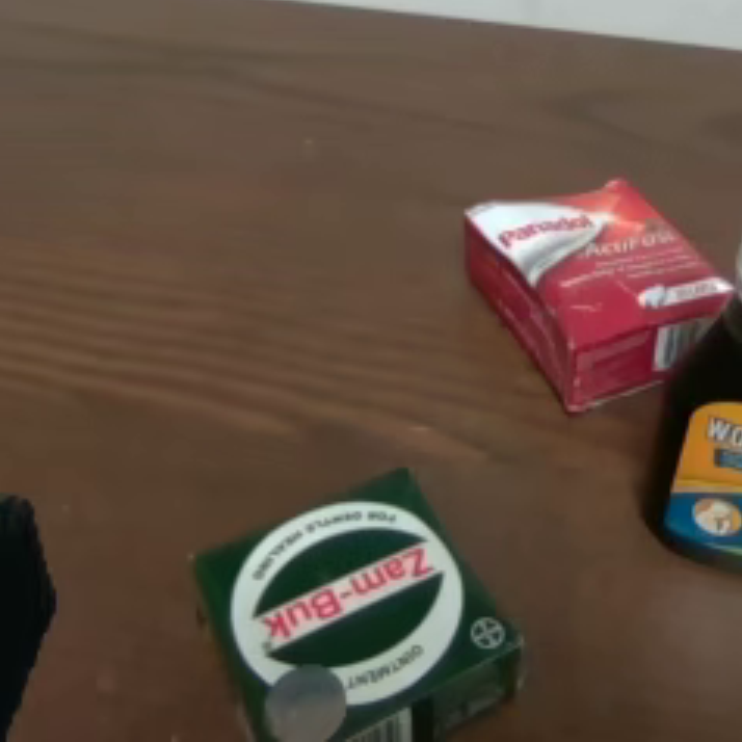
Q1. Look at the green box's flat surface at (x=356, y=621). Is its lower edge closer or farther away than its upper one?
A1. closer

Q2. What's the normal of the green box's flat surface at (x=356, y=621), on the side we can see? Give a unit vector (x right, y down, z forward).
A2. [-0.01, -0.71, -0.71]

